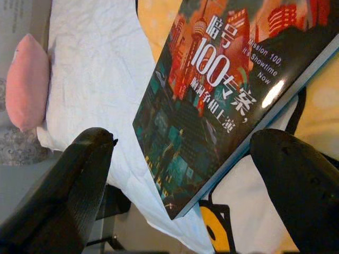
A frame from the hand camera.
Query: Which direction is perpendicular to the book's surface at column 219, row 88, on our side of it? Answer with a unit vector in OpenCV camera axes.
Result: (-0.83, -0.01, -0.55)
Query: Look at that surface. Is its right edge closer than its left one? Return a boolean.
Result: true
